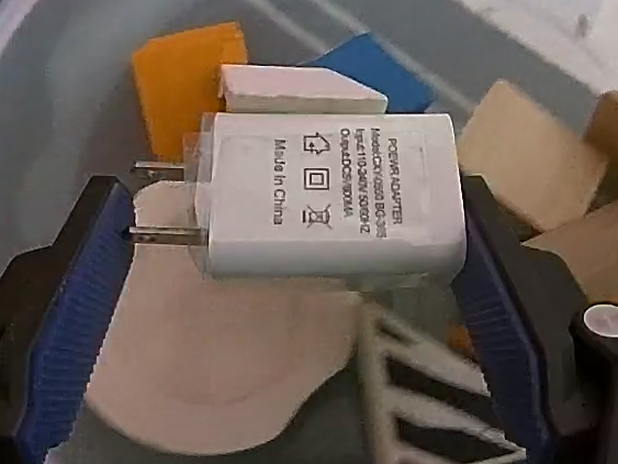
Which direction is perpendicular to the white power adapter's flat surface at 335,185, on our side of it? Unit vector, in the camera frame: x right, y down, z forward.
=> (0.04, -0.34, -0.94)
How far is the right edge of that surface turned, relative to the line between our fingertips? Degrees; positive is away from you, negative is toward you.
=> 1
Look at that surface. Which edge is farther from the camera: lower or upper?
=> The upper edge.
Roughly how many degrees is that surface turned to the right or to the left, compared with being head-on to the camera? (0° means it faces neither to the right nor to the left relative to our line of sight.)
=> To the right by 5°.
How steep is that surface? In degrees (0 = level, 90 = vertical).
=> 5°.
